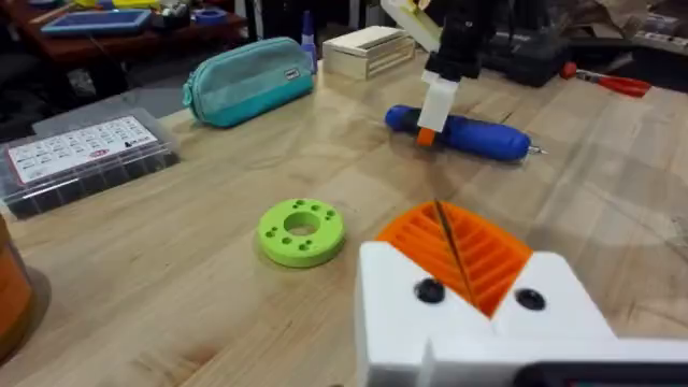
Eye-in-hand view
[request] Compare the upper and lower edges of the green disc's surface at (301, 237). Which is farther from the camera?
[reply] upper
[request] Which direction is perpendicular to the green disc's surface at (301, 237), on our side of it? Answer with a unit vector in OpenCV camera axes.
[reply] x=0.03, y=-0.79, z=-0.62
